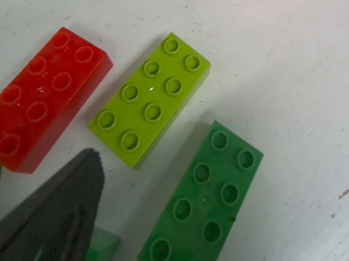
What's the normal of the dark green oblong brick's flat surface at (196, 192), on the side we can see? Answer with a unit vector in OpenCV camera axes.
x=-0.05, y=-0.16, z=-0.99

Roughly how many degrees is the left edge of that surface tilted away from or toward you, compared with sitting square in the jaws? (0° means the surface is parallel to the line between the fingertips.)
10° toward

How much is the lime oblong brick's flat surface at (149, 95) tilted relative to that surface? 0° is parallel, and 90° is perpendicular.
1°

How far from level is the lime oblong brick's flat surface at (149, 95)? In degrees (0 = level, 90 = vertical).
1°

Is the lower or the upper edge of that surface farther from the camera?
upper

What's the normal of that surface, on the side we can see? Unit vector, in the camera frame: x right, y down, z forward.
x=-0.06, y=-0.15, z=-0.99

